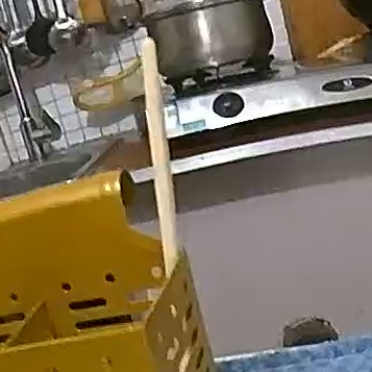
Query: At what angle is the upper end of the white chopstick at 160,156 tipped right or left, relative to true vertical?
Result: Right by 8°.
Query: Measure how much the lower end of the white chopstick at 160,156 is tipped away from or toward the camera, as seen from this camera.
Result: 0°.
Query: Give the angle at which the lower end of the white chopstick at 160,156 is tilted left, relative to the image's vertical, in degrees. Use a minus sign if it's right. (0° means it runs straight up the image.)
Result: -6
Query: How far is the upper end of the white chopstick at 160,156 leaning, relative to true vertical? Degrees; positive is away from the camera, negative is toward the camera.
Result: 11
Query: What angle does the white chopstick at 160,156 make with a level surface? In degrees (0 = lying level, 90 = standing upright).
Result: 76°.
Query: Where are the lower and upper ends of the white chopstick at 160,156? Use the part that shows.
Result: 174,276 and 147,37
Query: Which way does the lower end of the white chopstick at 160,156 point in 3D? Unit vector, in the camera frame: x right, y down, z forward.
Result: x=0.11, y=0.99, z=0.05
